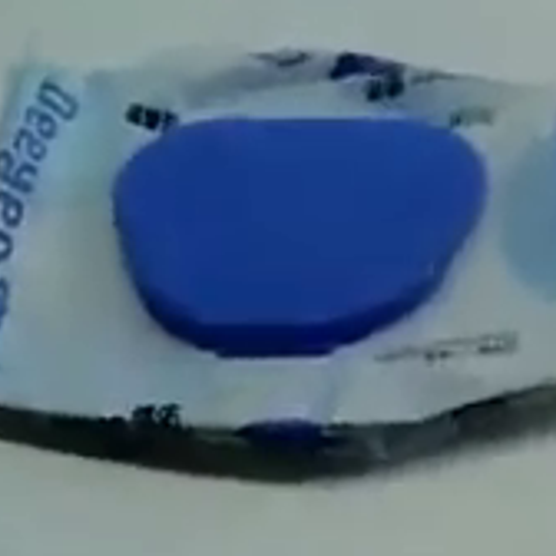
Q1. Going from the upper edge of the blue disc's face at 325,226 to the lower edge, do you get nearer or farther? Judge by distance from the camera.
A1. nearer

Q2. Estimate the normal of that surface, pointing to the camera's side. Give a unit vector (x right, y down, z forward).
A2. x=-0.10, y=-0.59, z=-0.80

